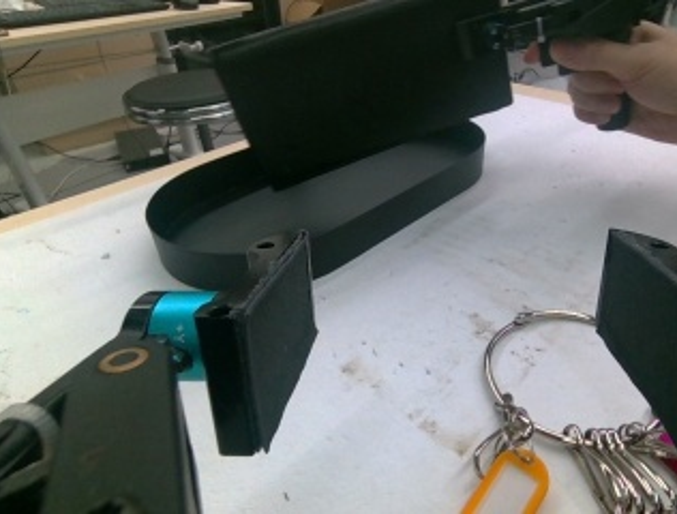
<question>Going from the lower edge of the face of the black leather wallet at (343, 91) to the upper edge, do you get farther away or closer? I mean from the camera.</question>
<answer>closer</answer>
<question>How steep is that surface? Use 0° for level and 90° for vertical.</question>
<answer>90 degrees</answer>
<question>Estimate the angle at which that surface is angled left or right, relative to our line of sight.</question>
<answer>right by 6 degrees</answer>
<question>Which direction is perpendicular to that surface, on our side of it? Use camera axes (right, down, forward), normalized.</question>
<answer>x=0.09, y=0.56, z=-0.82</answer>
